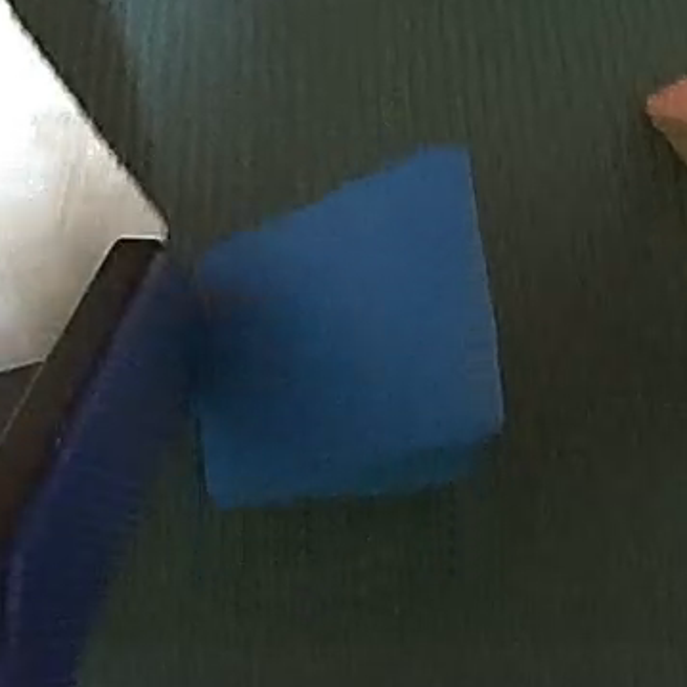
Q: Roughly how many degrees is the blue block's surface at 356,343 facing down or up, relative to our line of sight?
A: Down by 6 deg
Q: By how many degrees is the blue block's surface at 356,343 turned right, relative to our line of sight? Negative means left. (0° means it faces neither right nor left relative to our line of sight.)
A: -22
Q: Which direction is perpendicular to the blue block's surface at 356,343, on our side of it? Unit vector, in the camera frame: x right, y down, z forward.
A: x=-0.39, y=0.10, z=-0.92
